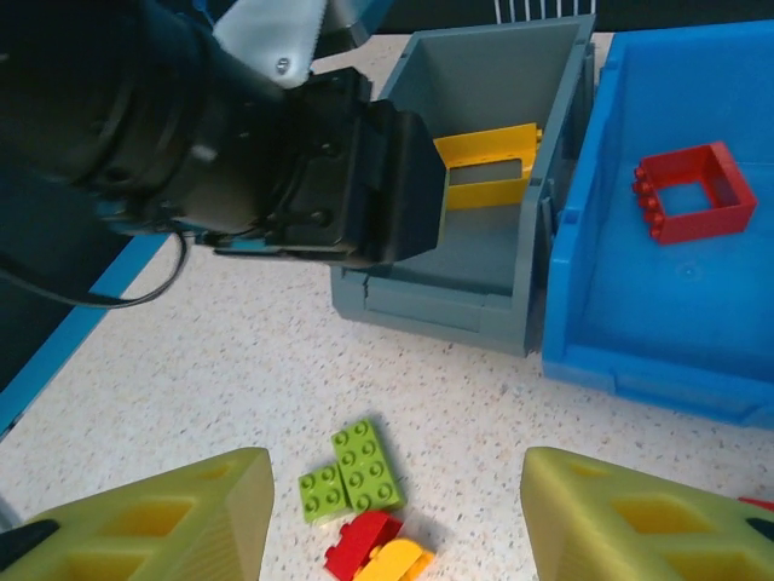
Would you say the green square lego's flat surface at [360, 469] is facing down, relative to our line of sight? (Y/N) N
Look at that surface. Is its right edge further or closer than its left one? closer
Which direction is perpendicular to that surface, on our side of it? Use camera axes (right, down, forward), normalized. [-0.31, -0.53, -0.79]
